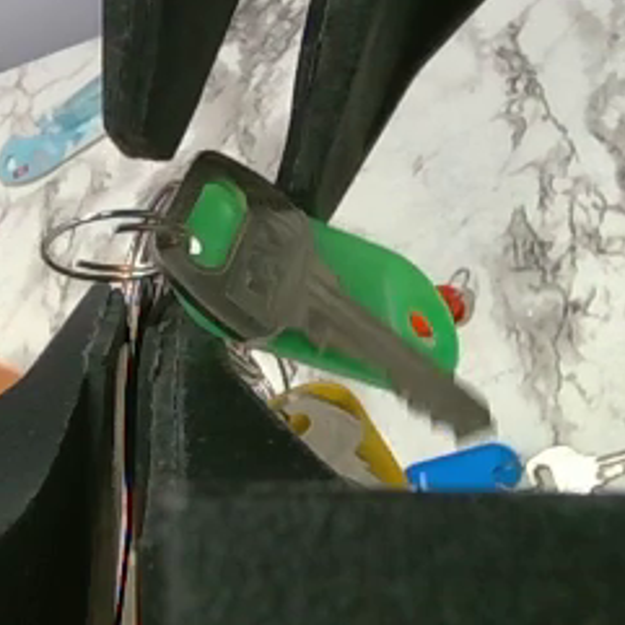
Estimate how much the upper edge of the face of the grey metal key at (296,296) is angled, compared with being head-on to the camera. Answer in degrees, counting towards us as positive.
-22
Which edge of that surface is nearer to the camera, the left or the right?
Left.
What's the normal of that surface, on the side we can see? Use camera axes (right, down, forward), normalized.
x=0.52, y=-0.31, z=-0.80
